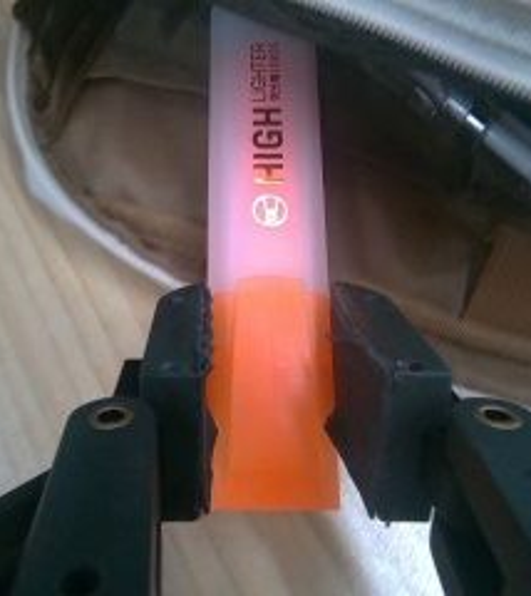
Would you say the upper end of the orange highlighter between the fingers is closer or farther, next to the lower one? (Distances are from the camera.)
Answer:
Farther.
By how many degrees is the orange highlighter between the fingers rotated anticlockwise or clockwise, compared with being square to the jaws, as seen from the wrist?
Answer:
0 degrees.
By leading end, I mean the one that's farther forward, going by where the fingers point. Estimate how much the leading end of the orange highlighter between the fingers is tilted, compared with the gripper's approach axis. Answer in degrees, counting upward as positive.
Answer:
51
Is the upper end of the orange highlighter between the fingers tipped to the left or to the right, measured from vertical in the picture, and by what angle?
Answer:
2 degrees to the left.
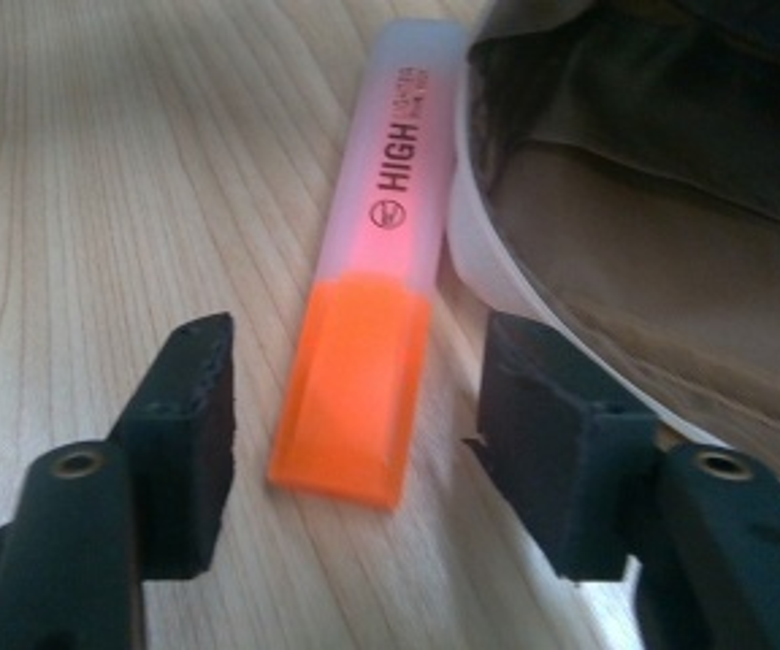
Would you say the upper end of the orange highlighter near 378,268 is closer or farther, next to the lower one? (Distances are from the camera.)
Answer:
Farther.
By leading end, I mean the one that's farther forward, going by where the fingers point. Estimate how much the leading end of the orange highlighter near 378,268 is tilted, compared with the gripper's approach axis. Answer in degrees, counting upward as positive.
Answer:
44
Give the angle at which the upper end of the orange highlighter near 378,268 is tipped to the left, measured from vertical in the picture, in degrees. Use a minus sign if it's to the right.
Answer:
-11
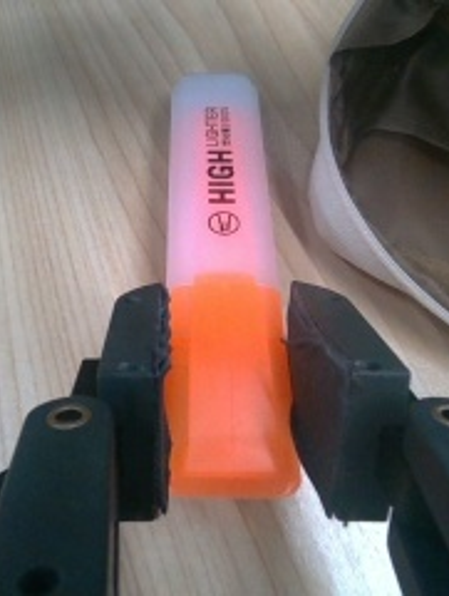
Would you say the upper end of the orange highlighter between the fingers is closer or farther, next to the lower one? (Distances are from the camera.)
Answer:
Farther.
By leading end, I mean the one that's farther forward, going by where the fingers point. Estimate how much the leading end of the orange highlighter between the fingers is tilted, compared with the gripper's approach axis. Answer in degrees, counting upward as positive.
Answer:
39
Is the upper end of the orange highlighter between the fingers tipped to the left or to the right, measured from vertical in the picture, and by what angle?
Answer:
3 degrees to the left.
